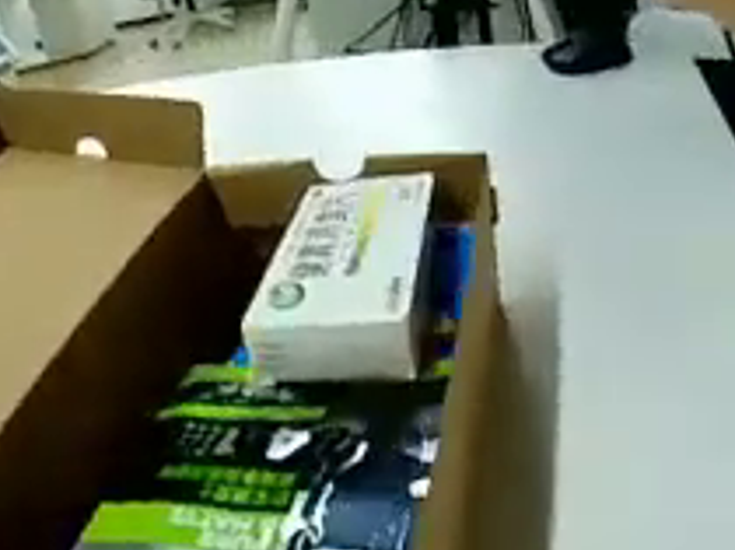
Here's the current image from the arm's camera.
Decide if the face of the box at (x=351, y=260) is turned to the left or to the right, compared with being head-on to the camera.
To the left.
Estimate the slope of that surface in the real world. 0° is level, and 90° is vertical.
2°.
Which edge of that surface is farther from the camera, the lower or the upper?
The upper edge.
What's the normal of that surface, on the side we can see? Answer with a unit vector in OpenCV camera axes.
(-0.19, -0.82, -0.54)
